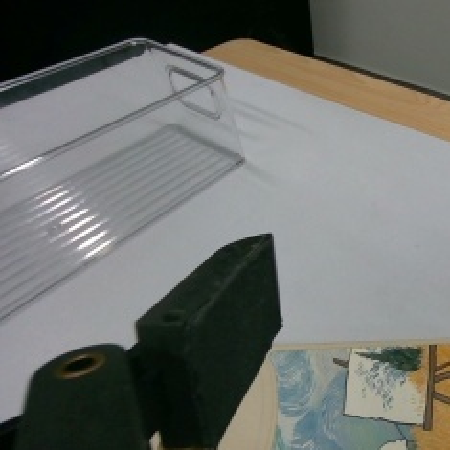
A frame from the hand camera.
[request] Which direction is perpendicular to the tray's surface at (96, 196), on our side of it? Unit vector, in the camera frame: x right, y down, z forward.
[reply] x=-0.28, y=-0.70, z=-0.66
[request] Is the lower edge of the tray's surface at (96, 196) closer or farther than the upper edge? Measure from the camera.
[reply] closer
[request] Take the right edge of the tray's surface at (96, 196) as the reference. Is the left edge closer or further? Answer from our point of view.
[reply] further
